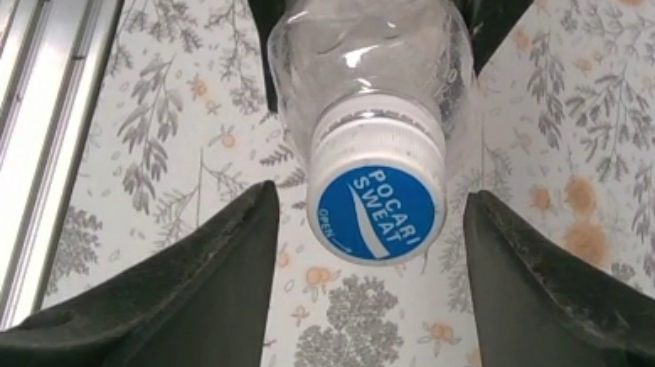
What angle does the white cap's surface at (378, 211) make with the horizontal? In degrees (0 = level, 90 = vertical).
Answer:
47°.
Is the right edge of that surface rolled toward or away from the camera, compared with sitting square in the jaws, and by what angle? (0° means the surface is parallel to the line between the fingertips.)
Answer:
2° away from the camera.
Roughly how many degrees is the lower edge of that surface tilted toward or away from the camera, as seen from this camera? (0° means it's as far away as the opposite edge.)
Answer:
33° away from the camera.
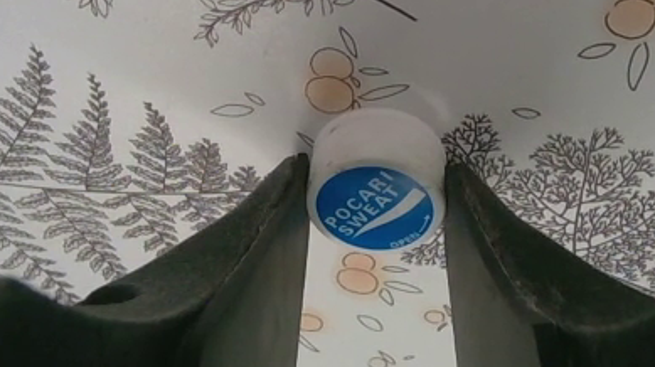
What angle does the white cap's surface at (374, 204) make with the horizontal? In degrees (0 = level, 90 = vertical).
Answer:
4°.
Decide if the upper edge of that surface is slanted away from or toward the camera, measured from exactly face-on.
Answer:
Toward the camera.
